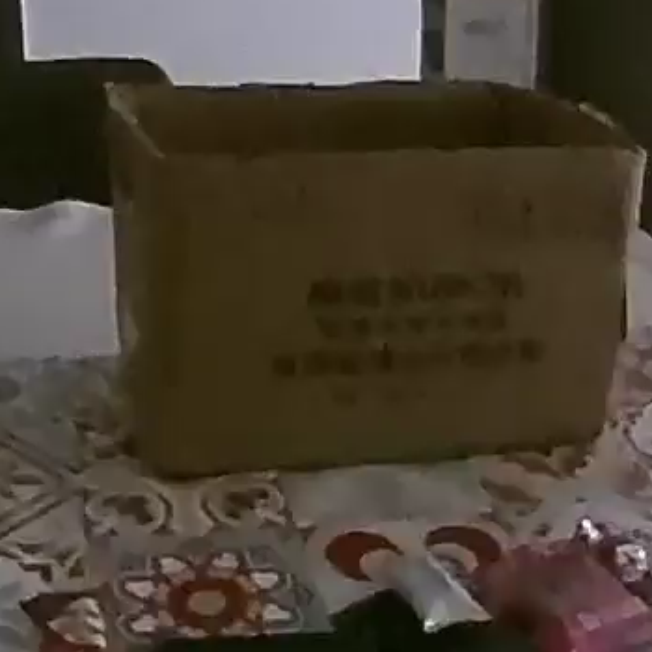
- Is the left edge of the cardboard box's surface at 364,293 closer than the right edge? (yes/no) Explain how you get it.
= Normal (right, down, forward): [0.26, 0.41, -0.88]
Result: yes
